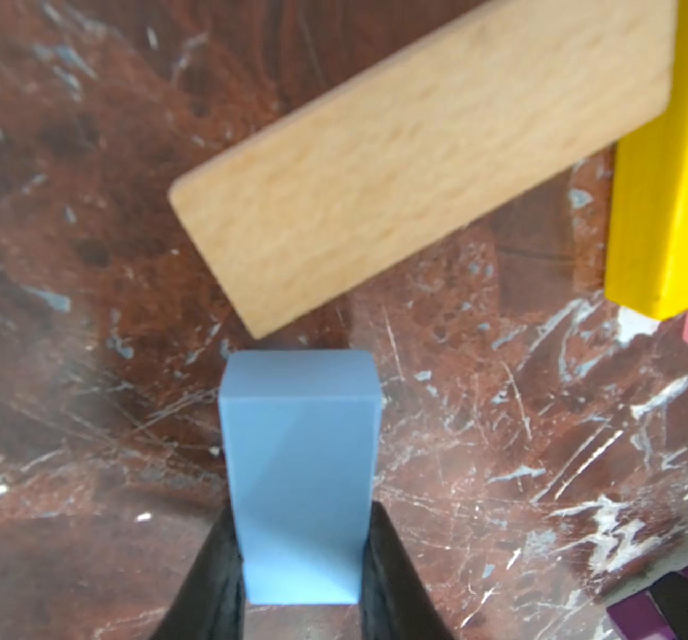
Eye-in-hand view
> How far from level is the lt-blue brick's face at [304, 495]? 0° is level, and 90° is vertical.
10 deg.
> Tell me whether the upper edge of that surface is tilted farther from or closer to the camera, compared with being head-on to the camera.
Closer to the camera.
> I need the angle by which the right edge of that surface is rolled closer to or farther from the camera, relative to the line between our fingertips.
2 deg farther from the camera.
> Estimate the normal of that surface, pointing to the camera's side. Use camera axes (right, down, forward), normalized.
x=0.14, y=0.44, z=-0.89
